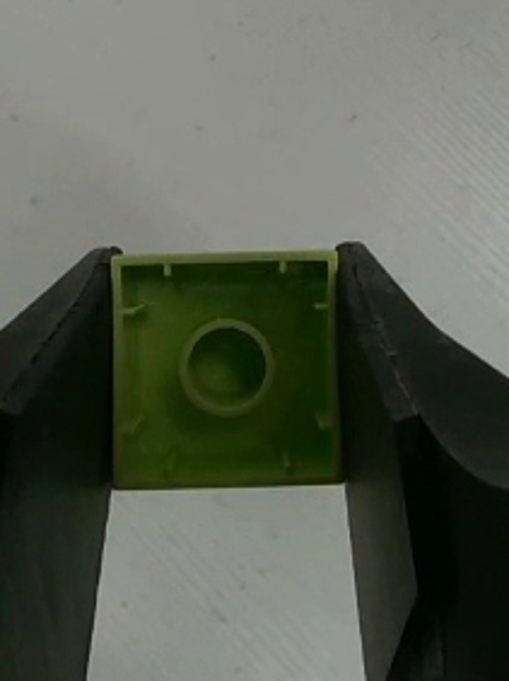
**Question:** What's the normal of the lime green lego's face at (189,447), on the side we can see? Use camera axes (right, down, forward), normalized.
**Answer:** [0.06, -0.05, -1.00]

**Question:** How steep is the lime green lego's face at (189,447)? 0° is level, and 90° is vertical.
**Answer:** 14°

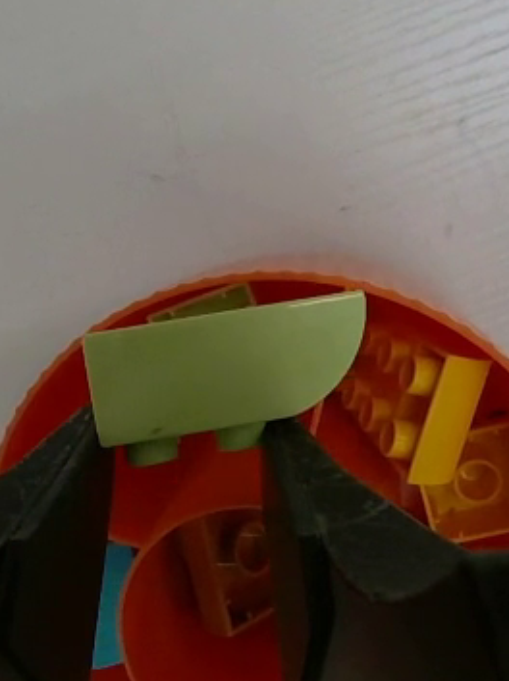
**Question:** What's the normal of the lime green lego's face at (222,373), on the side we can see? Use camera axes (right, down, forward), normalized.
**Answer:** [0.09, 0.28, -0.96]

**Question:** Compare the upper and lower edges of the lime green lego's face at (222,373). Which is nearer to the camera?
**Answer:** upper

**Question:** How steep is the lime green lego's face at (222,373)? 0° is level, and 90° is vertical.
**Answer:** 14°

